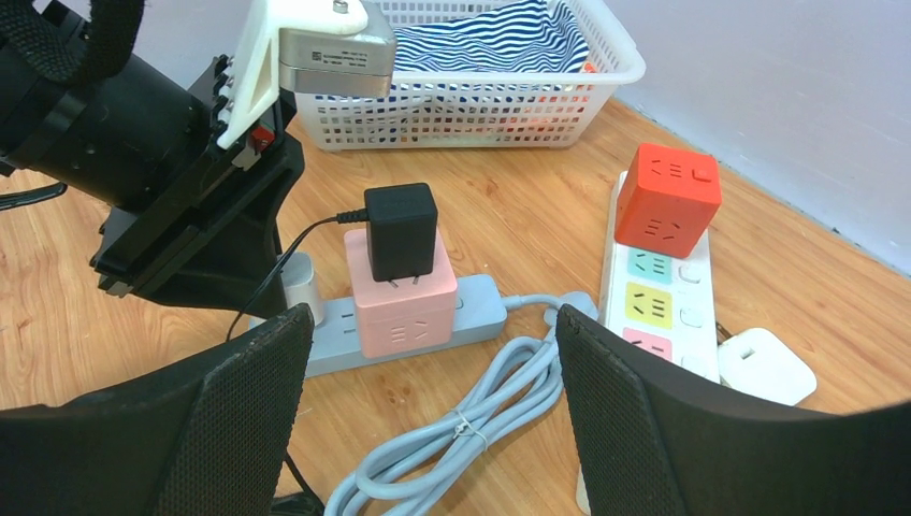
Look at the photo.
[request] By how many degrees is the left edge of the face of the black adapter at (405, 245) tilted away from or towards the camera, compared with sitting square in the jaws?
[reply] 14° towards the camera
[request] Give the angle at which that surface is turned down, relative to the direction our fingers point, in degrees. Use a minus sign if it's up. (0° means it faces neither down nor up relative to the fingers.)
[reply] 1
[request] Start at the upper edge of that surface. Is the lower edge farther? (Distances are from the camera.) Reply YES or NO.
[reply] YES
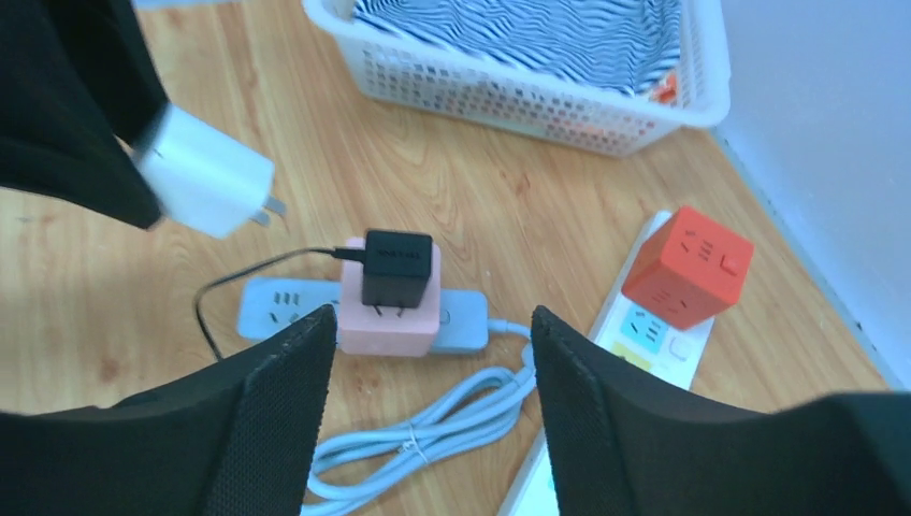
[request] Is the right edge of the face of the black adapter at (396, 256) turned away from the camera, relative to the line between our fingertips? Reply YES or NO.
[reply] YES
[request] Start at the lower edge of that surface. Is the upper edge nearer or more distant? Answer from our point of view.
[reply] more distant
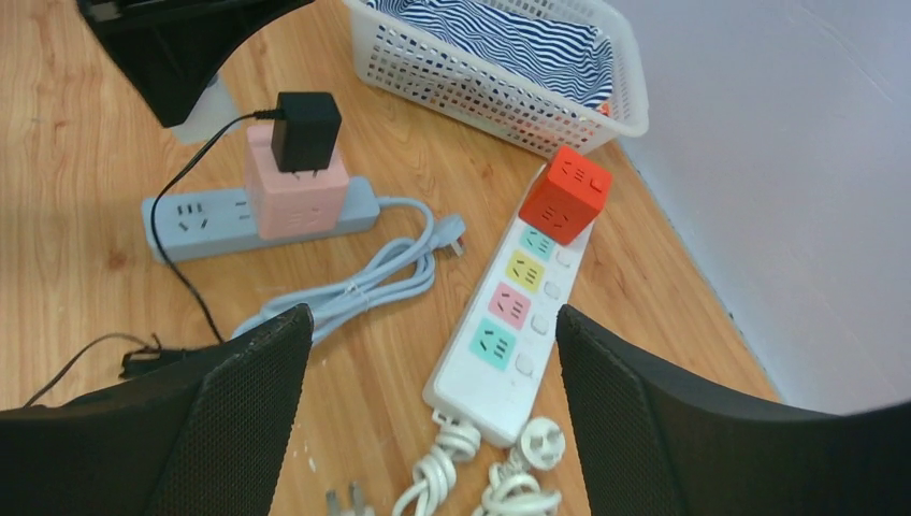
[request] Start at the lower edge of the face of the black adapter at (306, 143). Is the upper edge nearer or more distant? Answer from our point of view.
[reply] nearer
